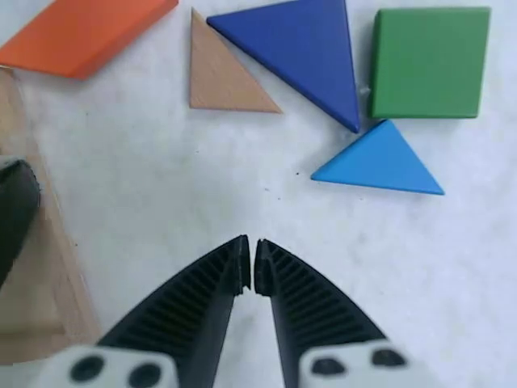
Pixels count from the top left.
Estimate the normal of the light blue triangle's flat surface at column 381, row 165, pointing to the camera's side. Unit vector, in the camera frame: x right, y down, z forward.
[-0.09, 0.17, -0.98]
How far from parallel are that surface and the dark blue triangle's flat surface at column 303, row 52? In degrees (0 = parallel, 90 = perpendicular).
4°
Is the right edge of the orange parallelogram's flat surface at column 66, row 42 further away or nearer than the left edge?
Nearer
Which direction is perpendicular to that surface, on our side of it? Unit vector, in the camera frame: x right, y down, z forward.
[-0.07, 0.22, -0.97]
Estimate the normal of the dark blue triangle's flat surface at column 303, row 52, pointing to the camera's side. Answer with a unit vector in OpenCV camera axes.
[-0.10, 0.23, -0.97]
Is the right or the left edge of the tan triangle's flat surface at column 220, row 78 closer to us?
The right edge
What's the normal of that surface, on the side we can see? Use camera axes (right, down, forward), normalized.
[-0.08, 0.22, -0.97]
